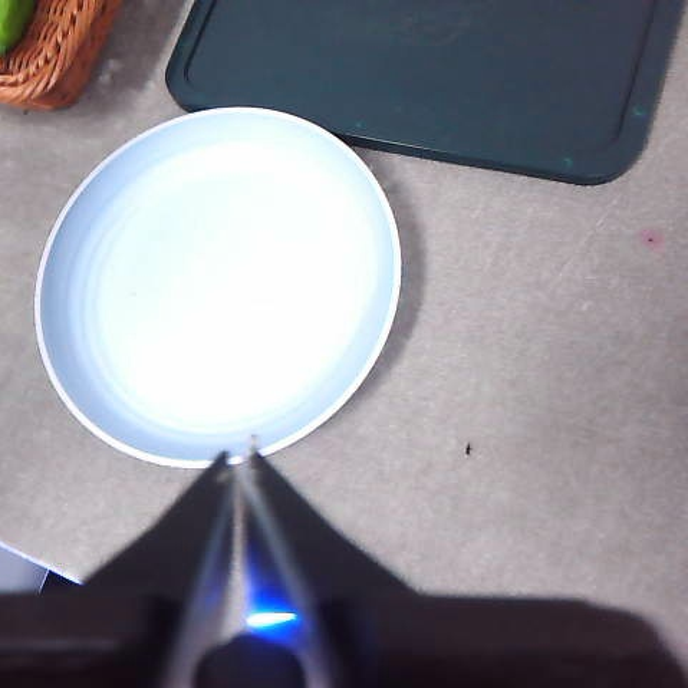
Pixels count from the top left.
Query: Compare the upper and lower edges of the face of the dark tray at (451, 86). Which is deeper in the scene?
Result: upper
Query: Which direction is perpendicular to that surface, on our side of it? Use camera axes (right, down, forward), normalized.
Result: [-0.10, -0.27, -0.96]
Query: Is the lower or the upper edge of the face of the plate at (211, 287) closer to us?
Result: lower
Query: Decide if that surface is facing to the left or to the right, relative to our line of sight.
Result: left
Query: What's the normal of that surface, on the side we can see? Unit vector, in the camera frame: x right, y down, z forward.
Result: [-0.10, -0.26, -0.96]
